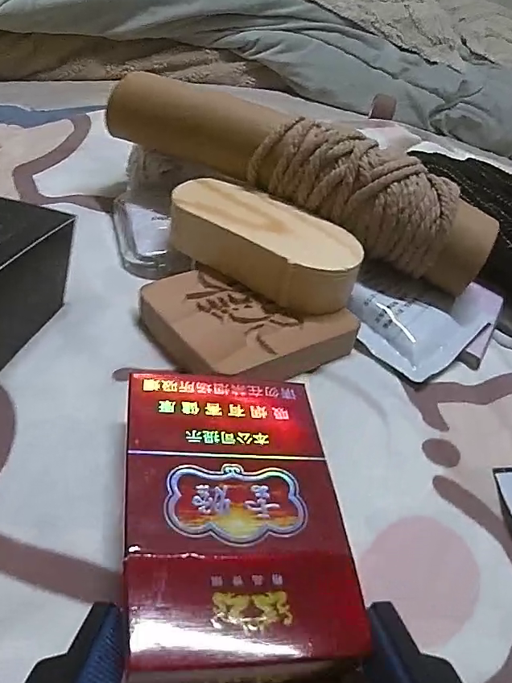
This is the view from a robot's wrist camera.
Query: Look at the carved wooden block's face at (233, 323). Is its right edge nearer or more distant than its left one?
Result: more distant
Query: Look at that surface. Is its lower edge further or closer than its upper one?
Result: closer
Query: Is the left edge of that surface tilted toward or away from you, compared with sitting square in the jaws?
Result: toward me
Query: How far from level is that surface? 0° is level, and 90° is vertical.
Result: 2 deg
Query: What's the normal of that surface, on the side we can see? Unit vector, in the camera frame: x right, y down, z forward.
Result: x=0.18, y=-0.75, z=-0.63
